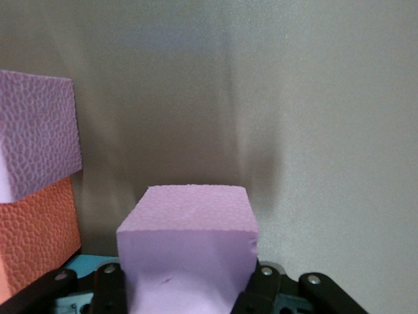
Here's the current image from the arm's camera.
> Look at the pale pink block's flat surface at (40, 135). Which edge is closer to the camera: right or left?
The left edge
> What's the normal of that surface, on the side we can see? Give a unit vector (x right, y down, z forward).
[1.00, 0.00, -0.07]
